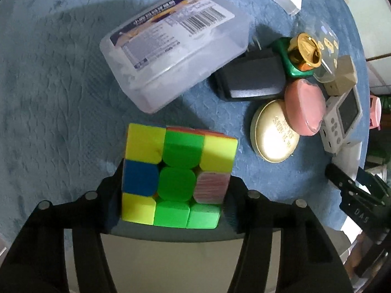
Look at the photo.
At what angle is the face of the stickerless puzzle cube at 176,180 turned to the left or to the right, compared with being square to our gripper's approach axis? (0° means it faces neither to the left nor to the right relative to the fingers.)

To the left by 1 degree.

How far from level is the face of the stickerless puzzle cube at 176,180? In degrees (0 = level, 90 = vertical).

3 degrees.

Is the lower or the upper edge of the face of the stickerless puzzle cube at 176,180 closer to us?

The upper edge.

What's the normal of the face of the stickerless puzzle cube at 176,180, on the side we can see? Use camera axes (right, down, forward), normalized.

x=0.15, y=0.18, z=-0.97

